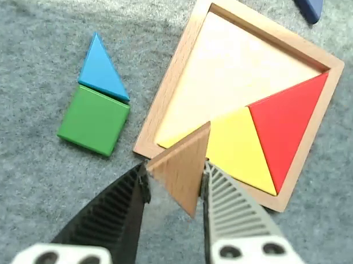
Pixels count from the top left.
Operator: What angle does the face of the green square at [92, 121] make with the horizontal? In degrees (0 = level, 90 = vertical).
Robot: 1 degree
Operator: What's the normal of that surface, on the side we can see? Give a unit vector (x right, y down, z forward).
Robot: (0.21, 0.03, -0.98)
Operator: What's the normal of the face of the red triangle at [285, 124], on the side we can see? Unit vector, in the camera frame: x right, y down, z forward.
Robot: (0.21, 0.04, -0.98)
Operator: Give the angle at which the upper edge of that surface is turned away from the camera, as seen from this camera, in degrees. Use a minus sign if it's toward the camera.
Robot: -1
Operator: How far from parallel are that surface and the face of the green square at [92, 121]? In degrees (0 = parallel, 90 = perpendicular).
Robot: 1 degree
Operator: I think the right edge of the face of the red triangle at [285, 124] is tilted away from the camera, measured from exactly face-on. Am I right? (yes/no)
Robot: Yes
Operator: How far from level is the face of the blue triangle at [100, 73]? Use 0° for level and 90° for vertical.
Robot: 5 degrees
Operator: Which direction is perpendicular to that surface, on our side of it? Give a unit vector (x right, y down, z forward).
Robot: (0.26, -0.04, -0.96)
